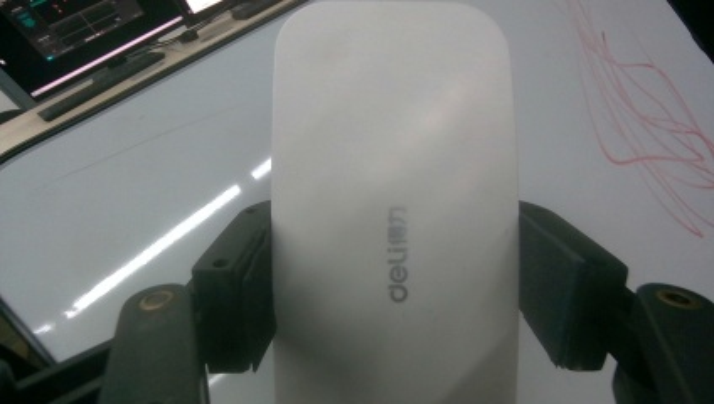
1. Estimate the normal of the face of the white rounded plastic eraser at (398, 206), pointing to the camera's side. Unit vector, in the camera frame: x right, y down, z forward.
x=0.02, y=-0.13, z=-0.99
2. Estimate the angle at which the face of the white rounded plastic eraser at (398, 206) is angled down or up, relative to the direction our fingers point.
Up by 26 degrees
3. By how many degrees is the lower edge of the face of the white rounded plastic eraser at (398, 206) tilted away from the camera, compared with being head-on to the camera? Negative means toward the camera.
-7
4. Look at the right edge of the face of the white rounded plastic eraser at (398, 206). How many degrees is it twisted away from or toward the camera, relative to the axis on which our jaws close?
Away from the camera by 1 degree
